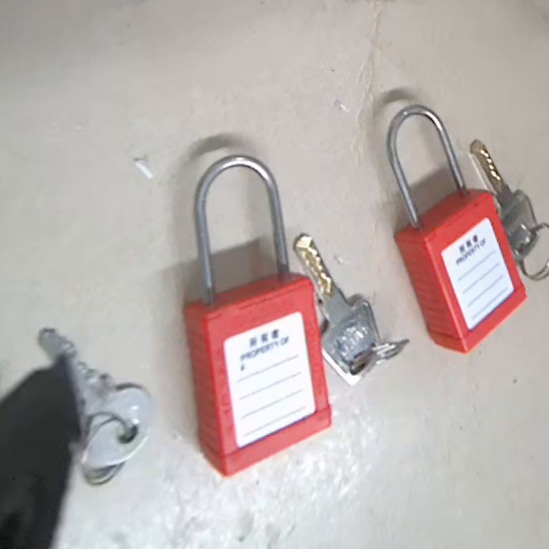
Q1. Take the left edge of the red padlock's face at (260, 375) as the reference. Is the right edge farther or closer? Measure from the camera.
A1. farther

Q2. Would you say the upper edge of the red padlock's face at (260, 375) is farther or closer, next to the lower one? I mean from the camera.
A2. closer

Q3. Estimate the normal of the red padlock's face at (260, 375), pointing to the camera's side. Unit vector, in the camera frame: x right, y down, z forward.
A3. (0.43, 0.12, -0.90)

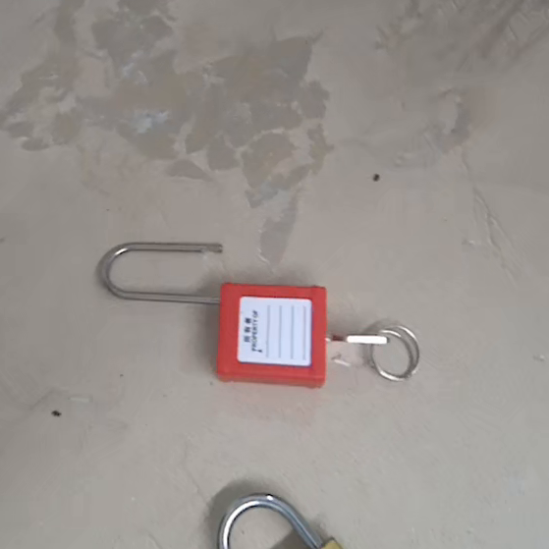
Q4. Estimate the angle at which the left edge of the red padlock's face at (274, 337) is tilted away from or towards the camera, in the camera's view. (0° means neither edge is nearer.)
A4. 1 degree towards

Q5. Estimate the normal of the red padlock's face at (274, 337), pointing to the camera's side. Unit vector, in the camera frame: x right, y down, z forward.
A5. (0.01, -0.31, -0.95)

